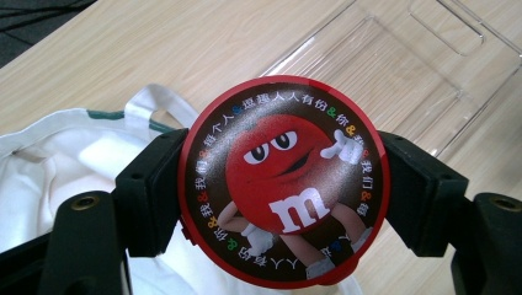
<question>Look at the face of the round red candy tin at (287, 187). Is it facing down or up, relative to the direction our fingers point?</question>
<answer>Up</answer>
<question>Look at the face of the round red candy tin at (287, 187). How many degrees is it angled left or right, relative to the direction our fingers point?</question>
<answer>0 degrees</answer>
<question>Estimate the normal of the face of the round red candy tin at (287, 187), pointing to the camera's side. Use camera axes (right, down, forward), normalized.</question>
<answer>x=0.00, y=-0.06, z=-1.00</answer>
